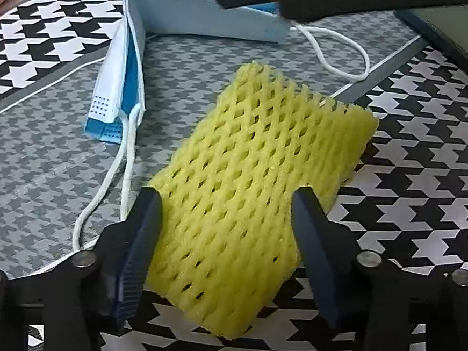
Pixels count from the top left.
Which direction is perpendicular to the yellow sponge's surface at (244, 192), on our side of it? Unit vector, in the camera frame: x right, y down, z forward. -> (0.05, -0.45, -0.89)
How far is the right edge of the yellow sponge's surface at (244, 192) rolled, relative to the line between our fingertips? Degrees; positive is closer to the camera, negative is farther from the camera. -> -1
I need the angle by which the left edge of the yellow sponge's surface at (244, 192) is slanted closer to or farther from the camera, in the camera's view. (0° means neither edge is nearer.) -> 5 degrees closer to the camera
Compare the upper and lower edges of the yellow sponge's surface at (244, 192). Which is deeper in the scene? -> the upper edge
